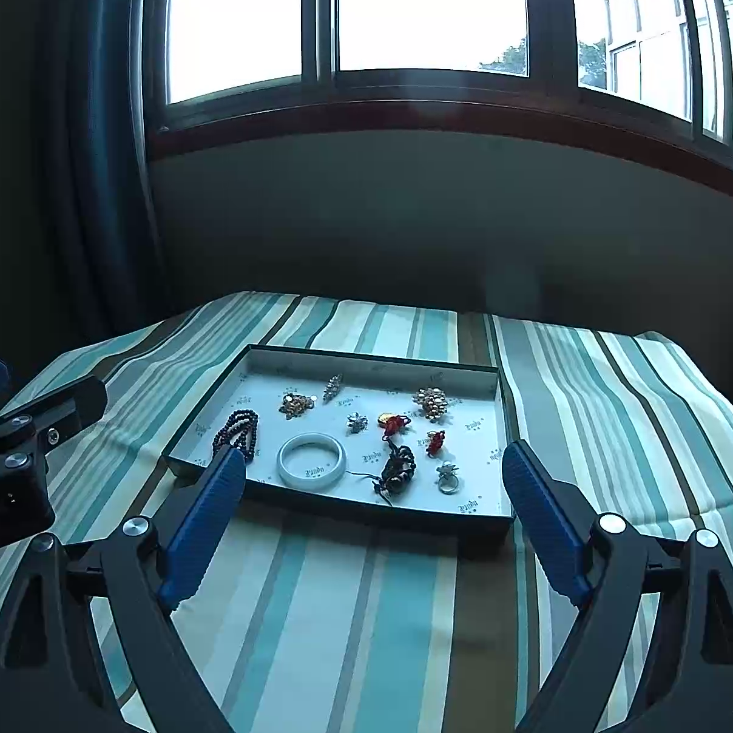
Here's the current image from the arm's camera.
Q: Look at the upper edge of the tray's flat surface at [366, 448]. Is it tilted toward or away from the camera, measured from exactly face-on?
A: away
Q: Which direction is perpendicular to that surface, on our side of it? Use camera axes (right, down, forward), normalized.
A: (-0.02, -0.81, -0.58)
